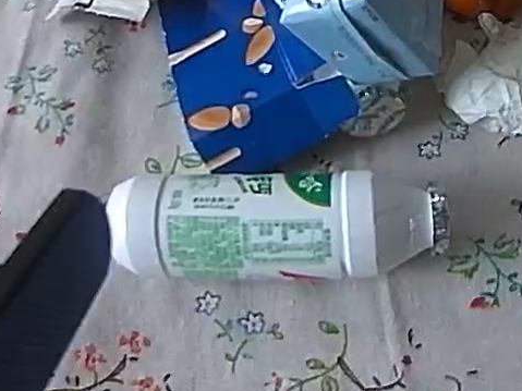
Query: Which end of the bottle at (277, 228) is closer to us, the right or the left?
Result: right
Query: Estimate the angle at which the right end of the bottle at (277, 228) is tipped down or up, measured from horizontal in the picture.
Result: up by 1 degree
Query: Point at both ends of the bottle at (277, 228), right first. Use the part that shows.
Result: (447, 220) and (107, 226)
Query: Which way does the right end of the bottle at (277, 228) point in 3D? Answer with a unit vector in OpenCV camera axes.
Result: [0.99, -0.03, -0.16]
